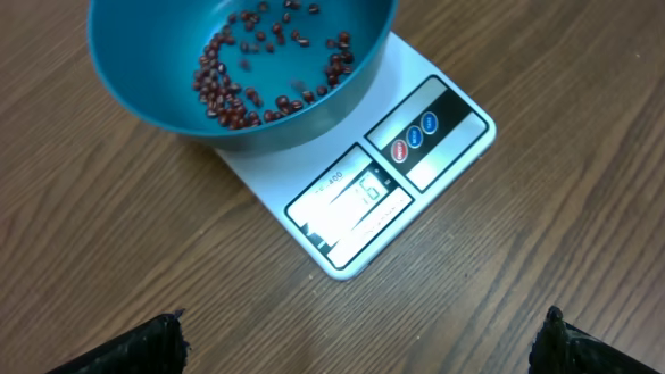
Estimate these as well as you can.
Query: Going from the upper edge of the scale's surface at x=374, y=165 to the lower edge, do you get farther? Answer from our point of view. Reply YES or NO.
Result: NO
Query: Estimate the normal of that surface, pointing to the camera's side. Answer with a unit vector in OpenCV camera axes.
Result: (-0.11, -0.24, -0.96)
